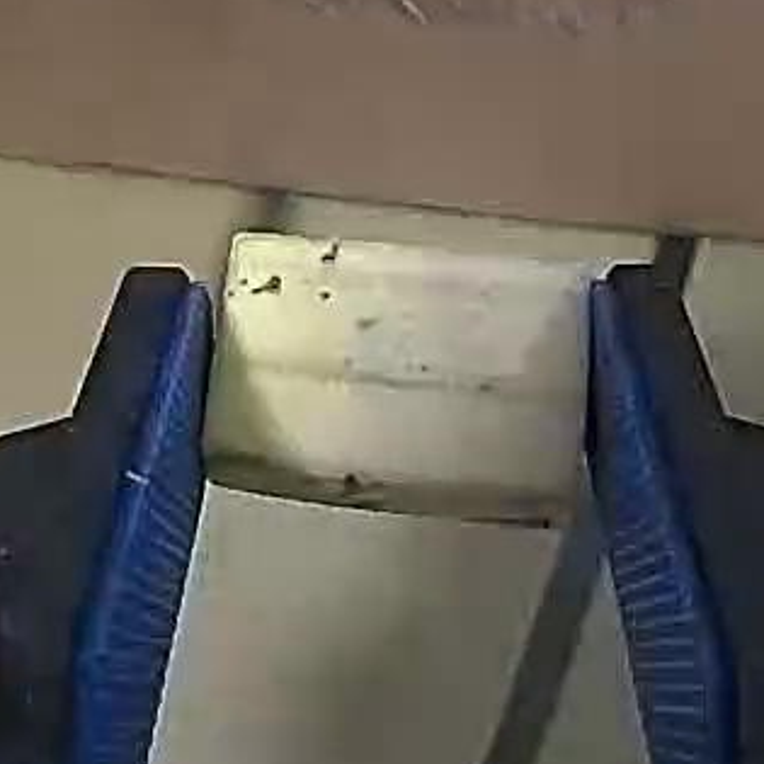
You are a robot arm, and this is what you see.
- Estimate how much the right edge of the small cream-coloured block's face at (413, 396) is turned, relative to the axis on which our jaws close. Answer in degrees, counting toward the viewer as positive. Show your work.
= Normal (right, down, forward): (-0.12, -0.05, -0.99)
Line between the fingertips: (1.00, 0.00, 0.00)
Result: 7
